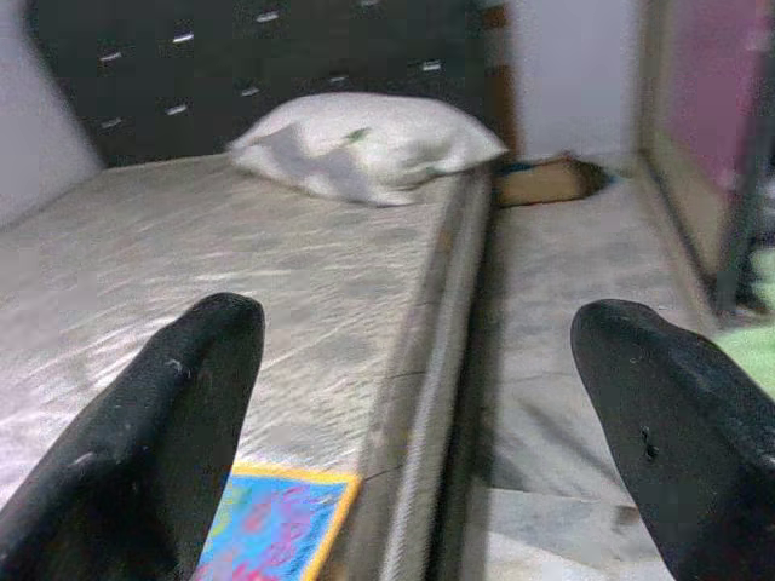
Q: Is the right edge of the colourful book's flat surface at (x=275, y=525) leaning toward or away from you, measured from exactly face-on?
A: Toward.
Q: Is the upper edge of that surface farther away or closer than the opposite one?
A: Farther away.
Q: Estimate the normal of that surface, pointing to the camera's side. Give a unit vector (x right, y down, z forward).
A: (-0.17, -0.89, -0.42)
